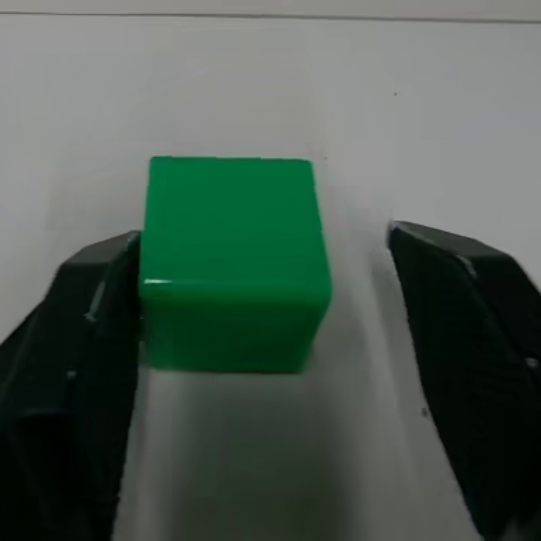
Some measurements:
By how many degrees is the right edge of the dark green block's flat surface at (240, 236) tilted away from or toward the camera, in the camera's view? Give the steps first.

Normal (right, down, forward): (0.09, -0.54, -0.84)
Result: away by 3 deg

